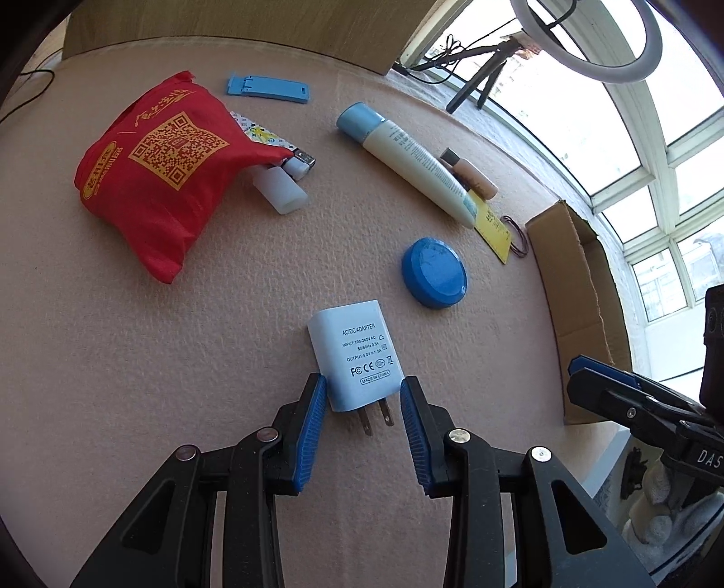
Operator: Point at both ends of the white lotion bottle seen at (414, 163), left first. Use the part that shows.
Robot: (344, 110) and (477, 224)
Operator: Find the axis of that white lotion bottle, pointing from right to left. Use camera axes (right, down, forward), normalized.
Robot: [-0.77, -0.61, -0.19]
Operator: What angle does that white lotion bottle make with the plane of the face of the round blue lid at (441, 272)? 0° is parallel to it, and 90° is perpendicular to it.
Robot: 3°
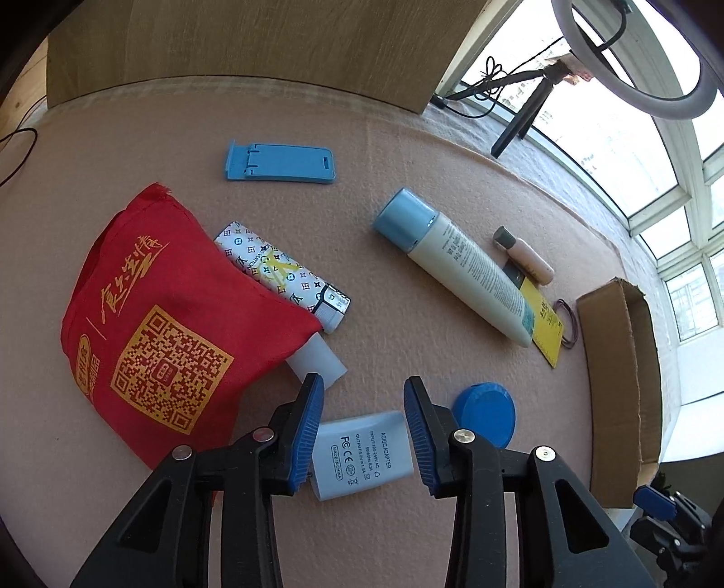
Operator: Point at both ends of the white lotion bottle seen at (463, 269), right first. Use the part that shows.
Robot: (533, 340) and (386, 204)
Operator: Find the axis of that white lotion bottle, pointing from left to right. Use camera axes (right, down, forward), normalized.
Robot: [0.79, 0.61, 0.09]
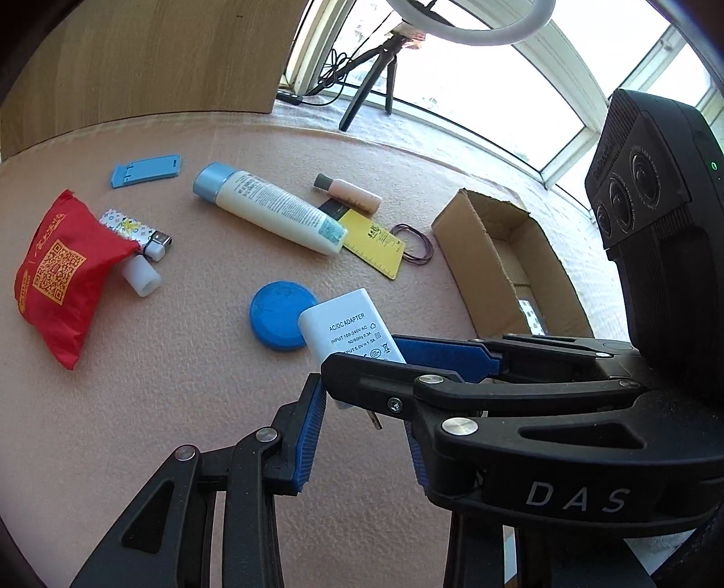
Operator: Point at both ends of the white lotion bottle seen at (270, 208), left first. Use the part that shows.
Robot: (197, 174) and (342, 245)
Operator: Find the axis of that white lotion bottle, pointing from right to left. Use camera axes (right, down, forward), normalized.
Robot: [-0.87, -0.45, -0.21]
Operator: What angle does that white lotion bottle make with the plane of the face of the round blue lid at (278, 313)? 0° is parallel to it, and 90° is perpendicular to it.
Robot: 4°
